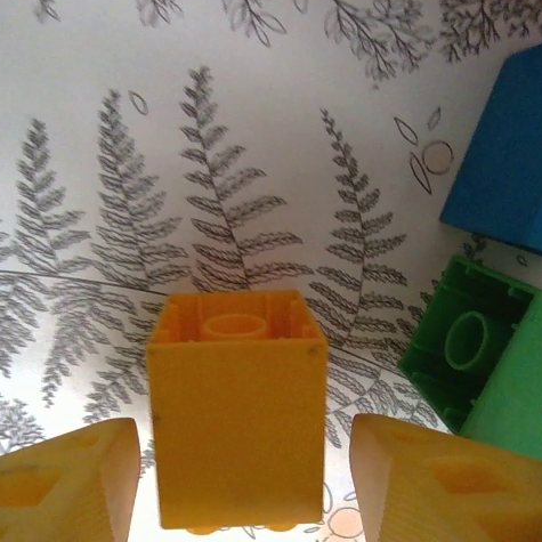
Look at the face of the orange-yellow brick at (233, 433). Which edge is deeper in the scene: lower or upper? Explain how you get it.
Normal (right, down, forward): [0.07, 0.19, -0.98]
Result: lower
